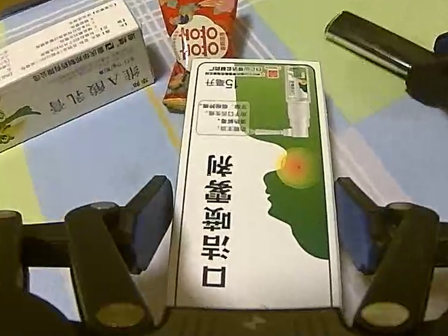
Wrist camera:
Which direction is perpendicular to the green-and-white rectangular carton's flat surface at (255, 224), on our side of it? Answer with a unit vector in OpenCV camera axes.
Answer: x=-0.05, y=-0.46, z=-0.89
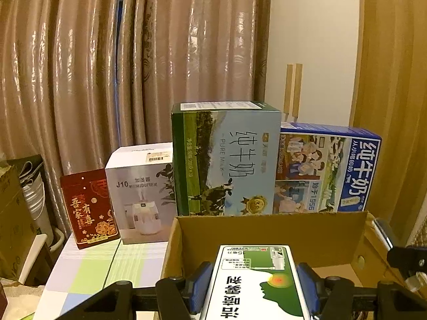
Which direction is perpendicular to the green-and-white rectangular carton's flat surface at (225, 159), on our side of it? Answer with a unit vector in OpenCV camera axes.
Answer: x=0.14, y=0.35, z=-0.93
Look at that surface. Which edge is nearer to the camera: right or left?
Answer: the left edge
